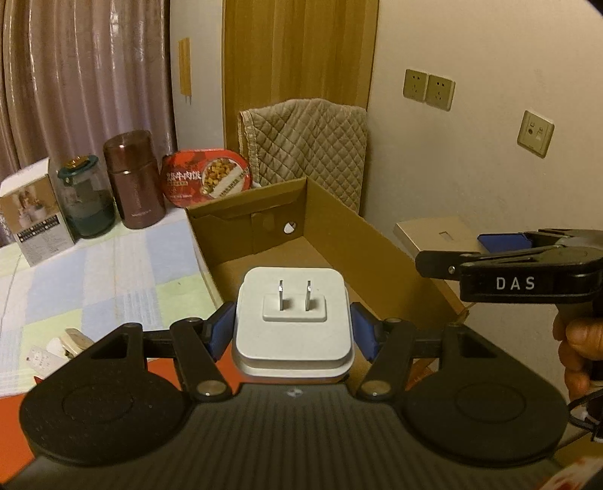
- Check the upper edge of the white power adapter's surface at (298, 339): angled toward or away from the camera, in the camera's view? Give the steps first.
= Normal (right, down, forward): [0.03, -0.75, -0.66]
Result: away
